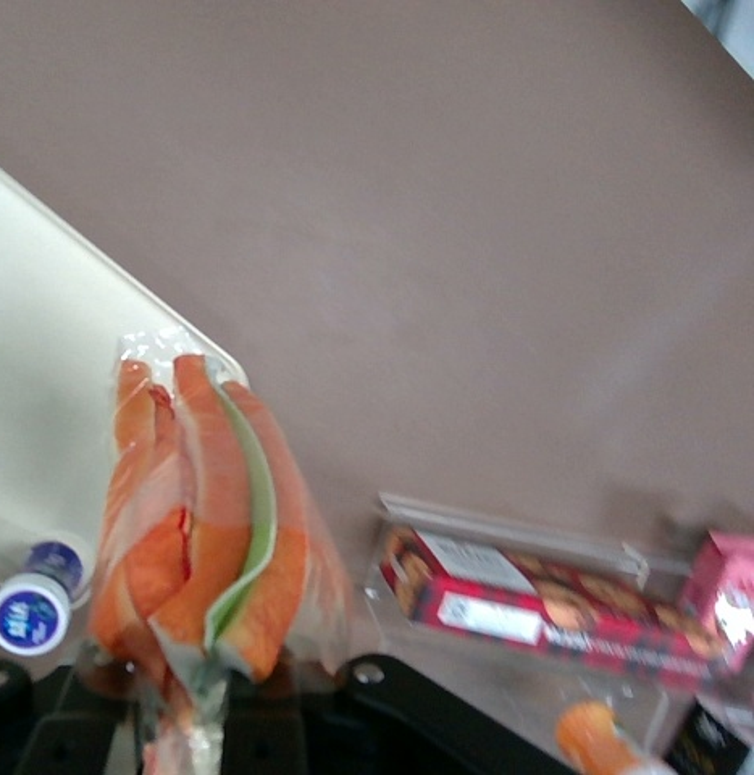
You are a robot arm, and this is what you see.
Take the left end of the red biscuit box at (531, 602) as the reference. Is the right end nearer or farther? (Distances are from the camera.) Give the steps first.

Ends: right (721, 657); left (380, 560)
Axis, left to right (right, down, forward): x=0.94, y=0.28, z=0.22
Result: farther

